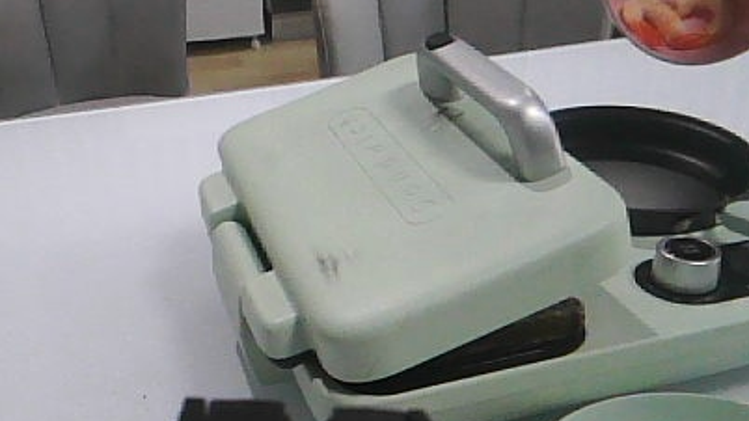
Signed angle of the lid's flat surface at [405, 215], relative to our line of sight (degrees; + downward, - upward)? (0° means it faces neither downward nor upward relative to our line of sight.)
-54
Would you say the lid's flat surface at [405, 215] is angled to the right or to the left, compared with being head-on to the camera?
to the left
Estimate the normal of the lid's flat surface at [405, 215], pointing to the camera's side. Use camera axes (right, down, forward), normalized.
(-0.24, -0.80, -0.56)
